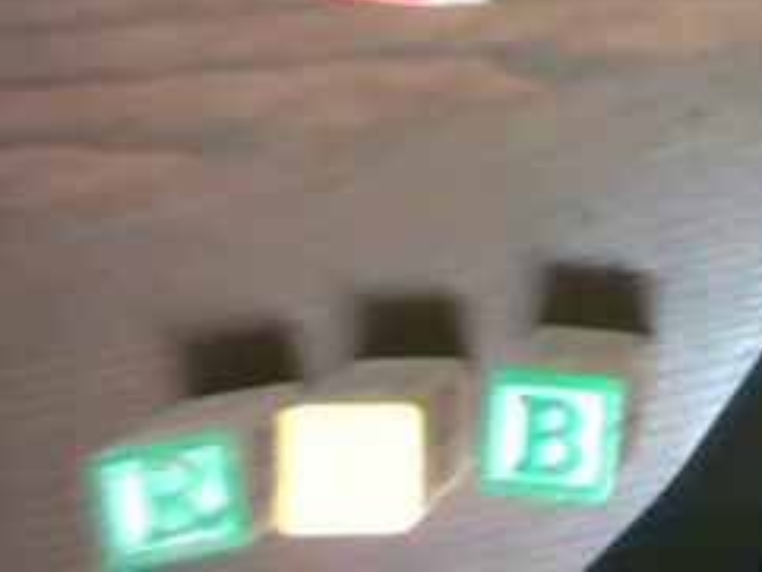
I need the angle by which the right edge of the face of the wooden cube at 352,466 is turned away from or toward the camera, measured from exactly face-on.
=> Toward by 27°
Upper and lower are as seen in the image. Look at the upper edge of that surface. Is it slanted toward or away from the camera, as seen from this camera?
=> Toward
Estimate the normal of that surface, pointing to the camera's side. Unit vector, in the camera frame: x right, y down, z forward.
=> x=-0.43, y=0.24, z=-0.87
